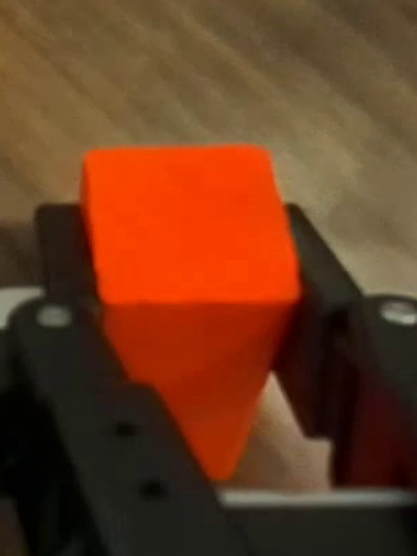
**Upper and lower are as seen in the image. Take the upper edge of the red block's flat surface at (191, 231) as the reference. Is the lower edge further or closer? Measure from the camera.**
Closer.

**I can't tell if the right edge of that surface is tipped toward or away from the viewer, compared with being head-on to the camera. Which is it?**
Away from the viewer.

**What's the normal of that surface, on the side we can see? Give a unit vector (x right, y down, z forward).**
x=0.20, y=-0.59, z=-0.78

